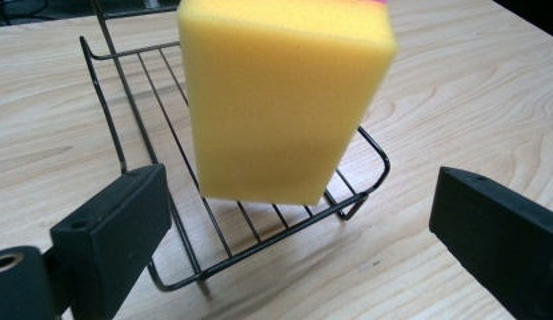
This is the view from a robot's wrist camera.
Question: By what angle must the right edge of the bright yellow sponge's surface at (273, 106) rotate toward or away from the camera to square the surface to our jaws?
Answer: 0 deg

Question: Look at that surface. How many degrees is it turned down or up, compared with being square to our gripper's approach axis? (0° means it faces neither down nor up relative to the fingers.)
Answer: 35 deg down

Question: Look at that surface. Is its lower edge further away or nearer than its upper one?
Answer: Further away

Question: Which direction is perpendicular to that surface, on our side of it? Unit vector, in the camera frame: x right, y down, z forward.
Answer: [0.02, 0.79, -0.61]

